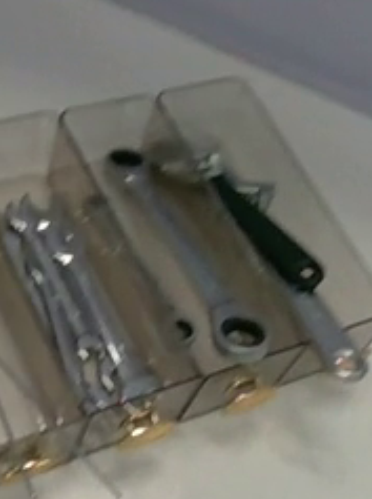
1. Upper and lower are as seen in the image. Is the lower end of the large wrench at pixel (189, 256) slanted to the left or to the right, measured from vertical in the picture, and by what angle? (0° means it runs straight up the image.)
to the right by 33 degrees
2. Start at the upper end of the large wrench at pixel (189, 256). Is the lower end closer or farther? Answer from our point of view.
closer
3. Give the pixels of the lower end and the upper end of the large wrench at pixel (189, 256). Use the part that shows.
(257, 361) and (118, 147)
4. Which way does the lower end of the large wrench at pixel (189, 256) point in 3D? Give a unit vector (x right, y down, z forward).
(0.39, 0.57, -0.72)
